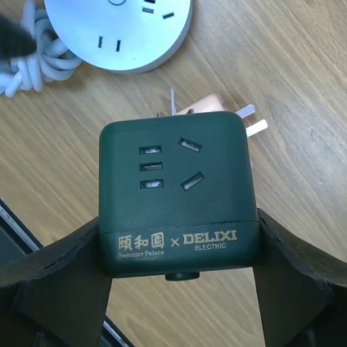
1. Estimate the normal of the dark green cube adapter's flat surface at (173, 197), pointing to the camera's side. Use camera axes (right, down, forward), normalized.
x=-0.08, y=-0.23, z=-0.97
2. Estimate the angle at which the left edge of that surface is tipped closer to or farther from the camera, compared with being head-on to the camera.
4° farther
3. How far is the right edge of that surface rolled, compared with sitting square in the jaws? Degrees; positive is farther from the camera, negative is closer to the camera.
0
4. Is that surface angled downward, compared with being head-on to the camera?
No
